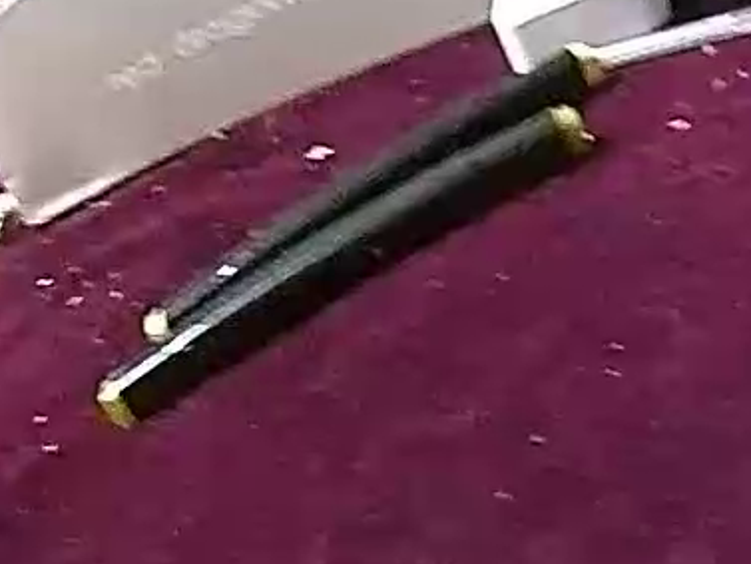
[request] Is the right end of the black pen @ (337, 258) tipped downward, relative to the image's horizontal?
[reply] nope
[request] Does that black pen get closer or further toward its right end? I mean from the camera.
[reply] closer
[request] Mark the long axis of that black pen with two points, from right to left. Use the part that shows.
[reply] (586, 122) and (103, 416)
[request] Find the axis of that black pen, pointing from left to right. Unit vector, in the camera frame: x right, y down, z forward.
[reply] [0.87, -0.47, -0.15]
